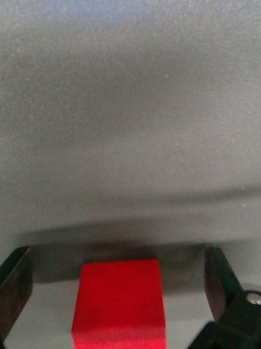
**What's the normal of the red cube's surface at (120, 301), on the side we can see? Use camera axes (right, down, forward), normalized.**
[-0.06, -0.89, -0.45]

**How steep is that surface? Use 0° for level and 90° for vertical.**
90°

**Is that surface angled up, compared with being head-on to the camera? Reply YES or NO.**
YES

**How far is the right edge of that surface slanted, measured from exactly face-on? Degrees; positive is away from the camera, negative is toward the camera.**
-6

